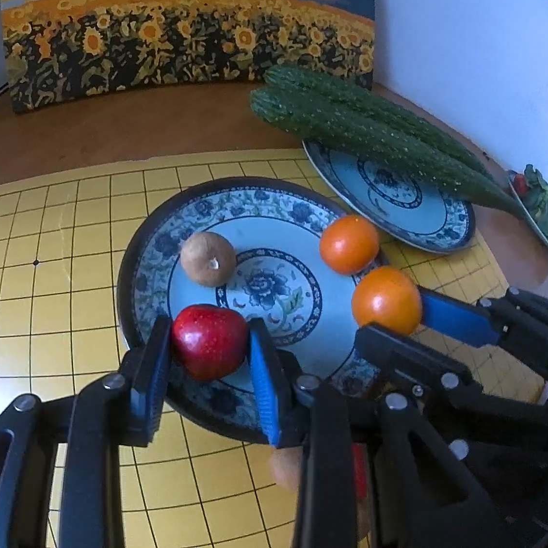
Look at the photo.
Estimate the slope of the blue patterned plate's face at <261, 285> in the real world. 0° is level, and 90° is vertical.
1 deg

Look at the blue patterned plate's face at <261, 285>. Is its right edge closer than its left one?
no

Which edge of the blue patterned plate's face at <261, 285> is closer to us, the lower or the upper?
lower

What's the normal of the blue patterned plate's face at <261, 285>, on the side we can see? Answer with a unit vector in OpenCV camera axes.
[0.26, -0.50, -0.82]

